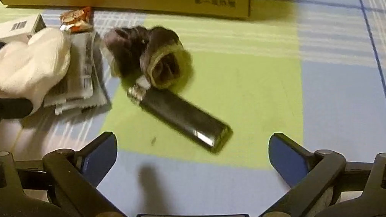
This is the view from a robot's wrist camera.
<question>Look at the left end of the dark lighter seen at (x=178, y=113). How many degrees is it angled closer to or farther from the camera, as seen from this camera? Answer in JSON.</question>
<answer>{"direction": "farther", "degrees": 25}</answer>
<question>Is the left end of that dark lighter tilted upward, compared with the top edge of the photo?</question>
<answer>Yes</answer>
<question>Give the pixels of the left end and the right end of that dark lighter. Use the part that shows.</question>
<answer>(x=130, y=85) and (x=226, y=140)</answer>
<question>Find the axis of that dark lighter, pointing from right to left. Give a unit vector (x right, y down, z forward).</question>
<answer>[-0.81, -0.45, 0.38]</answer>
